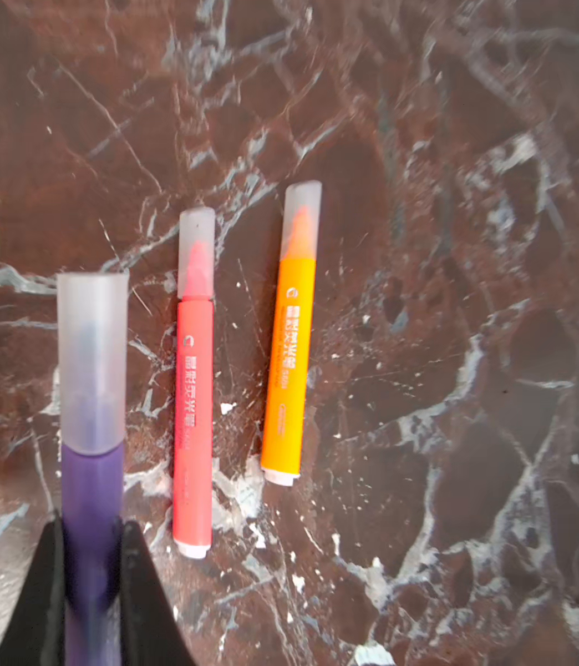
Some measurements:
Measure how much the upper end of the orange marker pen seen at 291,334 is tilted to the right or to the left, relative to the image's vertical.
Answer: right by 5 degrees
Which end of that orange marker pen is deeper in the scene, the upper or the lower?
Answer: upper
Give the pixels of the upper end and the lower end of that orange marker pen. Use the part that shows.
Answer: 305,181 and 278,484
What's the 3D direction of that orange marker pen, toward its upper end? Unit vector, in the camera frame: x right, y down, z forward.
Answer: [0.08, -0.98, 0.18]
